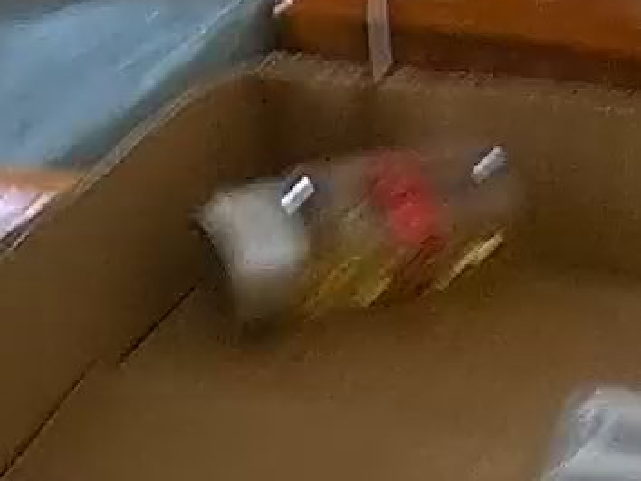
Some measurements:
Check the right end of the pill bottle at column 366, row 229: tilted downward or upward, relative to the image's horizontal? Up
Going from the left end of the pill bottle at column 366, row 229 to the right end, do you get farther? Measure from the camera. Yes
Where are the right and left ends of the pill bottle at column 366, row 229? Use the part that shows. column 520, row 192 and column 214, row 271
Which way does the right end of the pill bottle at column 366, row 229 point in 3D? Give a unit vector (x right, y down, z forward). (0.90, -0.26, 0.36)
